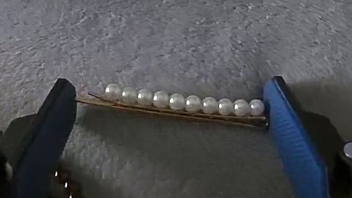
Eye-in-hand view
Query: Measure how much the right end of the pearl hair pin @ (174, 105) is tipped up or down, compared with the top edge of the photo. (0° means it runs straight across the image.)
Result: 8° down
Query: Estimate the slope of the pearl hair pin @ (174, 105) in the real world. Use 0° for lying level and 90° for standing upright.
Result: 0°
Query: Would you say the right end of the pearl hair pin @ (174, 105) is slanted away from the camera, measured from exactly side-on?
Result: No
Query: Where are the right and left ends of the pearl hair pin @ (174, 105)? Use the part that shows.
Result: (268, 116) and (80, 88)
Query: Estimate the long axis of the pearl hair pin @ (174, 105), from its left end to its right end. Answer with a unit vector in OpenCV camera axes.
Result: (0.97, 0.14, -0.17)
